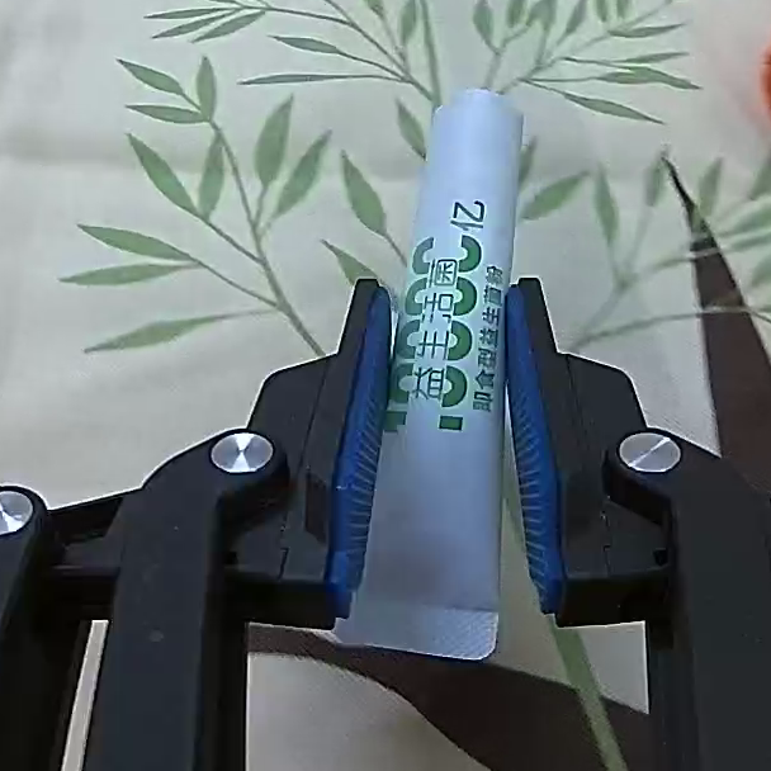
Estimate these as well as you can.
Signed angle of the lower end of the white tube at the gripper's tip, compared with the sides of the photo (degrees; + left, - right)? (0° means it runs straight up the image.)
5

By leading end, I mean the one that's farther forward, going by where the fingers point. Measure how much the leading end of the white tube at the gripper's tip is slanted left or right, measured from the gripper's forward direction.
Right by 5 degrees

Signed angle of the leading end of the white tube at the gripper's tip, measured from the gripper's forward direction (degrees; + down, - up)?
-36

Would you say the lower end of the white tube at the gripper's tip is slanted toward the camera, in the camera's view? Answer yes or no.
Yes

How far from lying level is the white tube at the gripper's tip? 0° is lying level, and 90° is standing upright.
7 degrees

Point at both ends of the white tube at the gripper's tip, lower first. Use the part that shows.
426,655 and 472,89

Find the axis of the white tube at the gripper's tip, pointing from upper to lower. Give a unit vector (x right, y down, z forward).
(-0.11, 0.94, -0.31)

